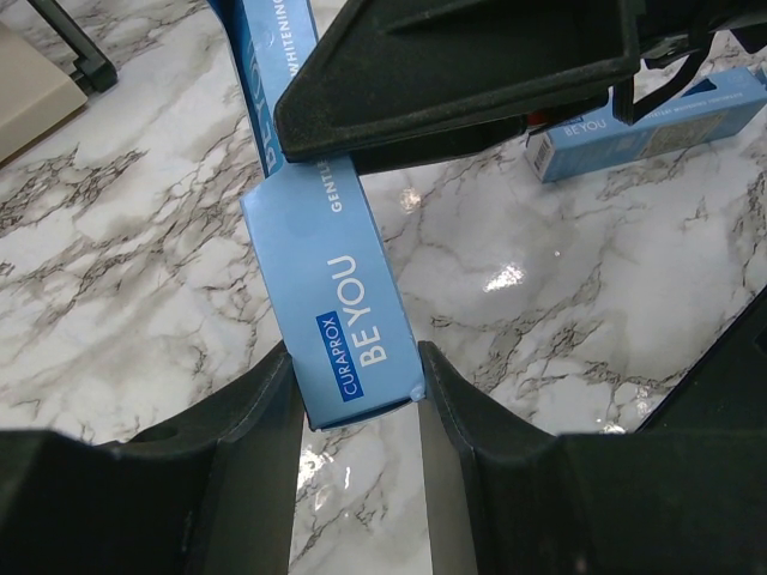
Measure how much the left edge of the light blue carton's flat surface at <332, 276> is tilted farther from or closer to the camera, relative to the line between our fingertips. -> farther by 2°
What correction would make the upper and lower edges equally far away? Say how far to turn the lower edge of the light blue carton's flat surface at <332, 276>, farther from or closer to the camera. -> turn it farther from the camera by 6°
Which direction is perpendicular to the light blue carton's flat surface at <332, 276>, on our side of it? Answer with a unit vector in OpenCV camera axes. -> x=-0.04, y=-0.08, z=-1.00
